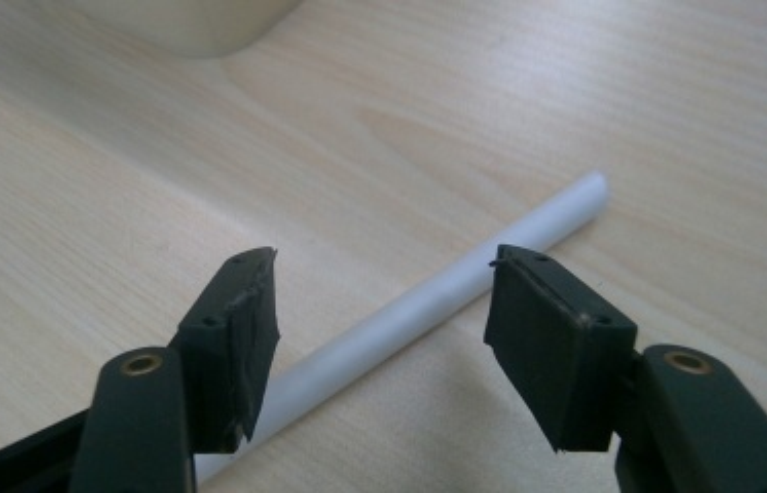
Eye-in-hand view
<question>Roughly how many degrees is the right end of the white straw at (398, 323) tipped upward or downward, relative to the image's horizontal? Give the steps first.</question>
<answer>Ends: right (605, 180); left (191, 465)
Result: 35° up.</answer>
